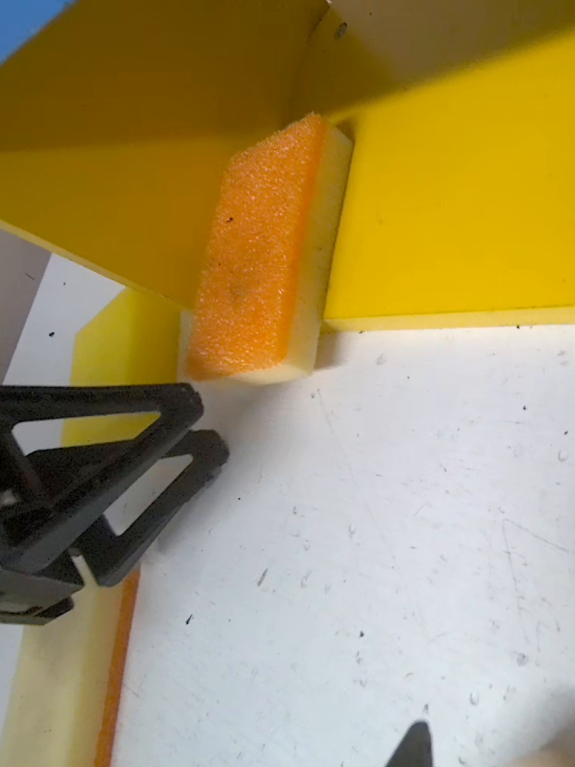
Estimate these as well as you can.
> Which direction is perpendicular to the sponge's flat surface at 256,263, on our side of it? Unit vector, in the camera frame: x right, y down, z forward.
x=-0.78, y=-0.29, z=-0.55
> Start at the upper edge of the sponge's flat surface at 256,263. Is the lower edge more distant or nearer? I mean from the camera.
Nearer
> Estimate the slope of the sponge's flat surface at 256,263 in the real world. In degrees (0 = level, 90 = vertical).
2 degrees
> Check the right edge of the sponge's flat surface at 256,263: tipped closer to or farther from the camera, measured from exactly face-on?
Closer
